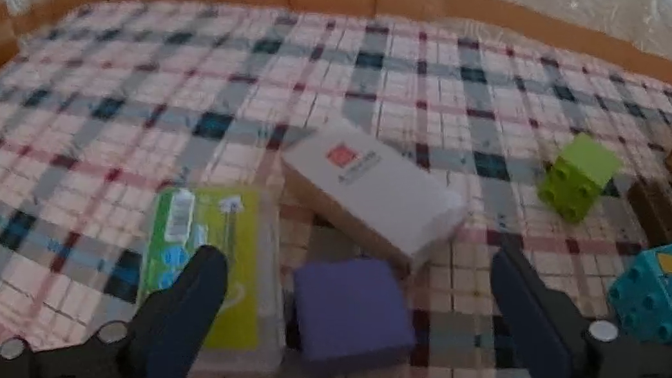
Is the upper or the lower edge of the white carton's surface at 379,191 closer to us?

Lower.

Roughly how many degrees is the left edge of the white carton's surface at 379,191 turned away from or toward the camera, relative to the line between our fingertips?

Toward by 3°.

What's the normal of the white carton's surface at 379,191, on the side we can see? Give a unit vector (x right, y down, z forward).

x=0.02, y=-0.63, z=-0.77

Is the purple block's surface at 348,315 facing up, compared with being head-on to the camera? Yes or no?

Yes.

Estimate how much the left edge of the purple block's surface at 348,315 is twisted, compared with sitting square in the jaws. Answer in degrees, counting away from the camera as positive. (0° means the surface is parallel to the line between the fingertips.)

-5

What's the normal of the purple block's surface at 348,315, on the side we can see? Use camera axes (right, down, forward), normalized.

x=0.07, y=-0.66, z=-0.75

